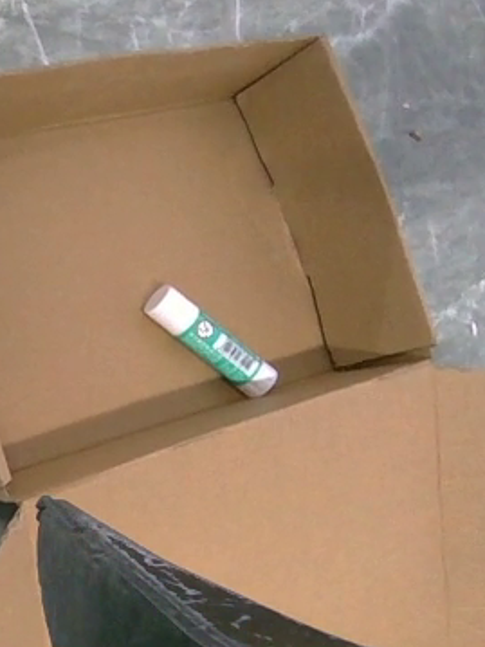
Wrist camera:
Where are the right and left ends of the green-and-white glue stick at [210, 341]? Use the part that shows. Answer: [269, 389] and [153, 294]
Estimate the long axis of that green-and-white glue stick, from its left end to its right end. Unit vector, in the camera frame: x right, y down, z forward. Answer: (0.67, 0.62, 0.41)
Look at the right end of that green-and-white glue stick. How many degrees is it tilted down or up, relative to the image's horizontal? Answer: 39° down
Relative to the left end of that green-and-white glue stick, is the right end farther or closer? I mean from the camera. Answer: farther
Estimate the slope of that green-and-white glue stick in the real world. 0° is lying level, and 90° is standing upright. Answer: 1°
